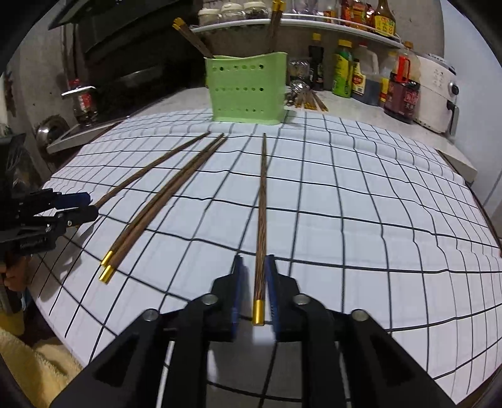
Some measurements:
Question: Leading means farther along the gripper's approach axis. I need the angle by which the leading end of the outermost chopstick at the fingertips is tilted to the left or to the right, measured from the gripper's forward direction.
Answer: right by 4°

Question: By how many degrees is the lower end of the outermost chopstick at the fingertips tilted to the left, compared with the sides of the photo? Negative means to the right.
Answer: 2

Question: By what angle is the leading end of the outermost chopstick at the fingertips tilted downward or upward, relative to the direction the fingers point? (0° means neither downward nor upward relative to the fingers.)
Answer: up by 32°

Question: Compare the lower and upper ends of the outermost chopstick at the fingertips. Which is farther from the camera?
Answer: upper

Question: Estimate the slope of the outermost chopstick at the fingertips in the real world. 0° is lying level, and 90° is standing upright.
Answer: 0°

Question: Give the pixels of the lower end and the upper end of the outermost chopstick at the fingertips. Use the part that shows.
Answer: 257,325 and 264,133

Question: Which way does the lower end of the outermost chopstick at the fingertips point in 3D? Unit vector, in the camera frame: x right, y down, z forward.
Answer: (-0.07, 0.69, -0.72)

